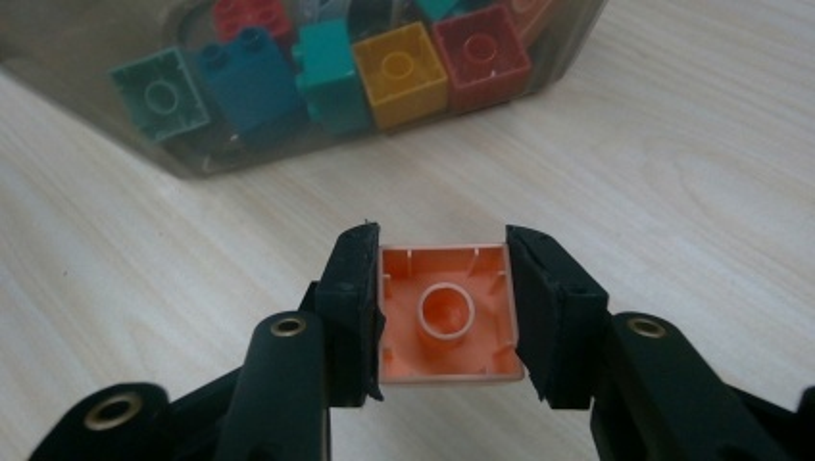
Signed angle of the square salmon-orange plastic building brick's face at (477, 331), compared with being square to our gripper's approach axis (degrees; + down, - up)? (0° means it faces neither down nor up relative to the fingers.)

-41

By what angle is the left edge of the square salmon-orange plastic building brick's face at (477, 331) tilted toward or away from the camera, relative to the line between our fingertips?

toward by 2°

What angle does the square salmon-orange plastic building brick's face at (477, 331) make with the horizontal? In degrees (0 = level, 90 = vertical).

7°

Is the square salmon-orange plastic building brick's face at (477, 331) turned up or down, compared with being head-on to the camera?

up

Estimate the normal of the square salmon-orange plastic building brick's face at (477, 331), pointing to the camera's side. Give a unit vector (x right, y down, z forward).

x=0.05, y=-0.39, z=-0.92

